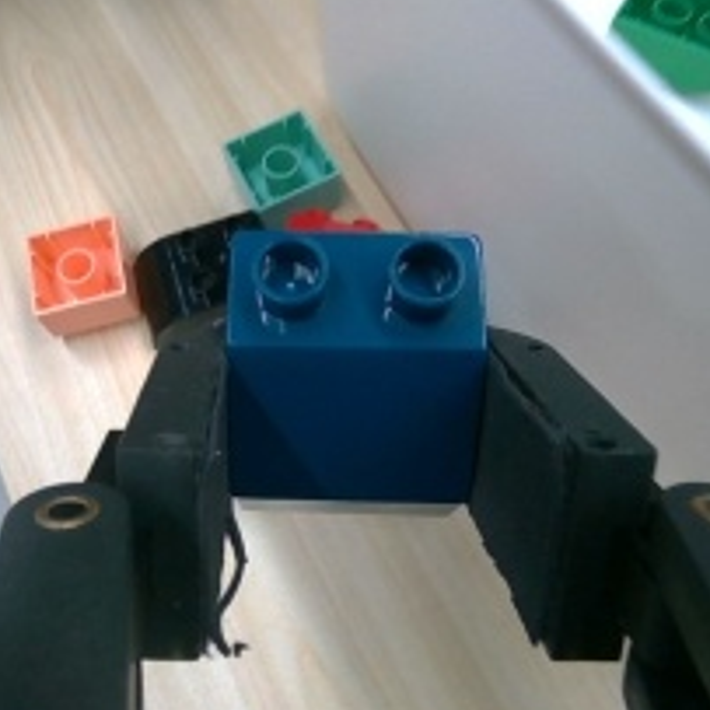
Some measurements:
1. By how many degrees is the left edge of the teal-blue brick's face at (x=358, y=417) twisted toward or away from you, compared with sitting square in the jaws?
4 degrees away.
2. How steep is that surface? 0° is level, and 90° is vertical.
44 degrees.
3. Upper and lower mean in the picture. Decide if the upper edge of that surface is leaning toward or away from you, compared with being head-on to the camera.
Toward.
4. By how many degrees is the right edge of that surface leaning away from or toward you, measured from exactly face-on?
2 degrees away.
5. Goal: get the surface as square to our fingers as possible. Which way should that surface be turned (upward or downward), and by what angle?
Turn it 4 degrees up.
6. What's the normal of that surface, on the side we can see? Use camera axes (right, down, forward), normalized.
(0.03, 0.39, -0.92)
